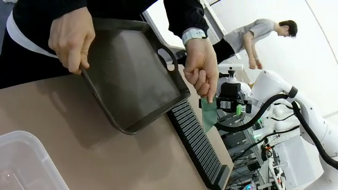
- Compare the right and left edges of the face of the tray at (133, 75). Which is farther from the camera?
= The right edge
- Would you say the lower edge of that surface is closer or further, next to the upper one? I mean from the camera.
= Closer
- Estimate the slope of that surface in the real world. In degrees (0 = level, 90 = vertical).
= 6°
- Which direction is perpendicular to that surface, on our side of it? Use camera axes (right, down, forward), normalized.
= x=0.77, y=-0.39, z=-0.51
